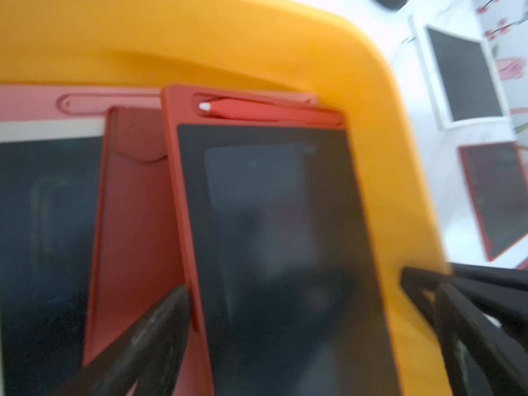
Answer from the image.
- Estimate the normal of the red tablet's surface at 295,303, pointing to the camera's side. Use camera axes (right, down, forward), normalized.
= x=0.57, y=-0.12, z=-0.81
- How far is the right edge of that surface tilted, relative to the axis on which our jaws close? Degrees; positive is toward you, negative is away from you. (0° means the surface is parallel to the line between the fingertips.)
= -45
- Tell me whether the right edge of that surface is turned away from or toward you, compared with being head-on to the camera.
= Away
